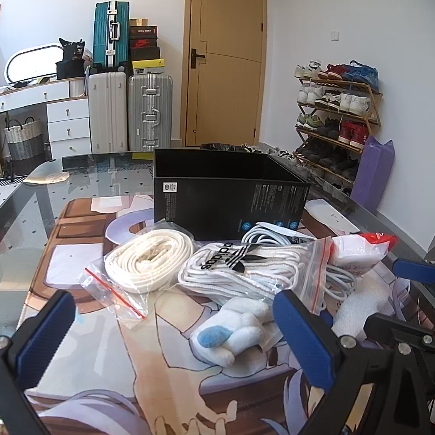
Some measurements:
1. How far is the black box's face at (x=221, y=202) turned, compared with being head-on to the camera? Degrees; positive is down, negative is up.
26
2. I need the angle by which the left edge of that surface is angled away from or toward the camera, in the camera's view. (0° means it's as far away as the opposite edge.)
19 degrees toward.
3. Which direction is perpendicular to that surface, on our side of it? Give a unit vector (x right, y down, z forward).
x=0.28, y=0.48, z=-0.83
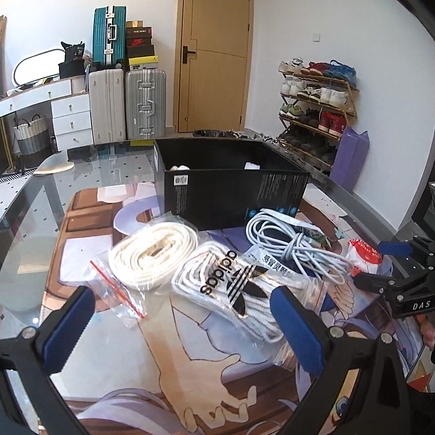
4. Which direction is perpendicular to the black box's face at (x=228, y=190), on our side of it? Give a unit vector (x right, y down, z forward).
x=0.33, y=0.58, z=-0.74
